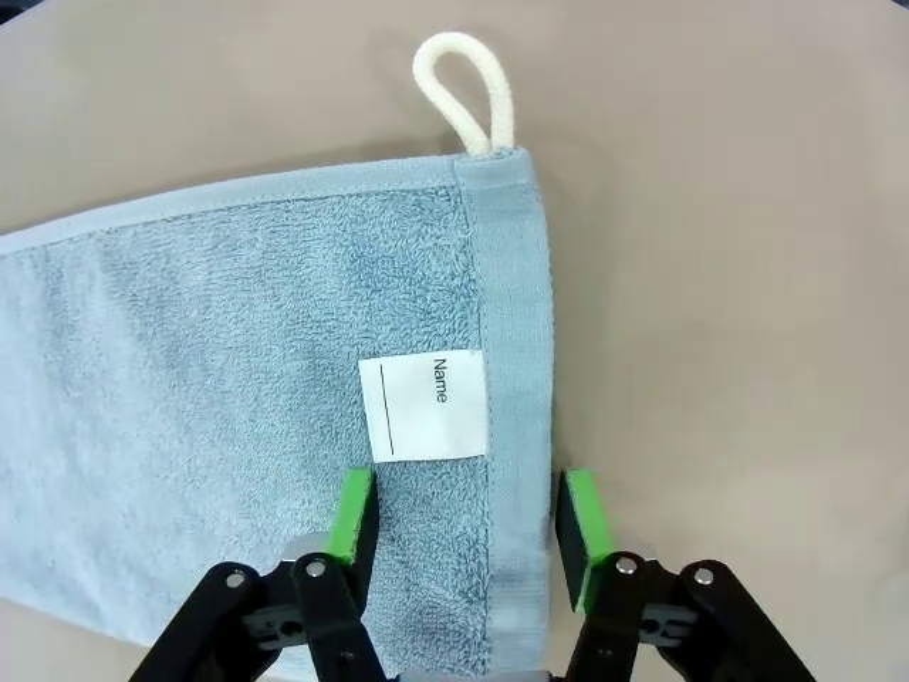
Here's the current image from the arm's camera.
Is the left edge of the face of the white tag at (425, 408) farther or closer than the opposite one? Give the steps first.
Normal (right, down, forward): (-0.15, 0.17, -0.97)
Result: Farther.
